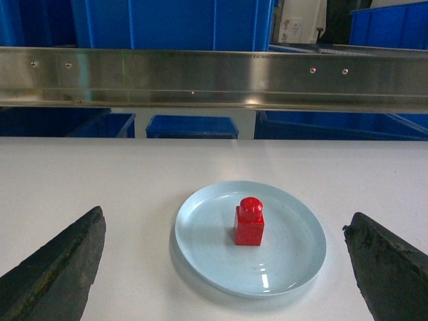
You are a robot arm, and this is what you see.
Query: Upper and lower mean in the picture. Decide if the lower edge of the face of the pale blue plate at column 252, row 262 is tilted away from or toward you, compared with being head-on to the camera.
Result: toward me
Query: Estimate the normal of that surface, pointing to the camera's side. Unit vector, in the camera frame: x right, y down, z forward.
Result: (0.02, -0.83, -0.55)
